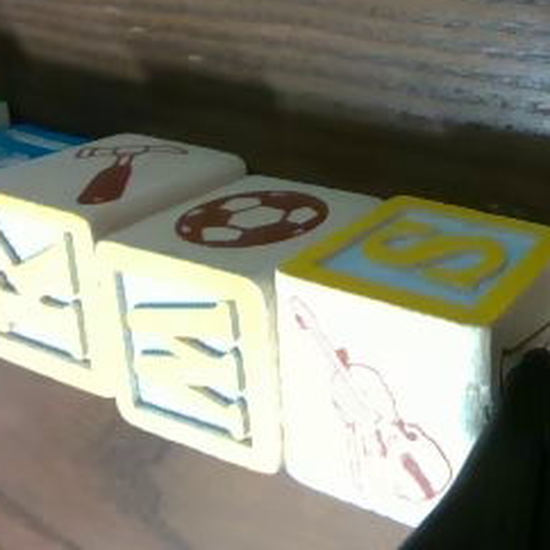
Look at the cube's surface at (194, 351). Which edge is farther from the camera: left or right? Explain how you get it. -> Normal (right, down, forward): (-0.65, 0.37, -0.67)
Result: the left edge
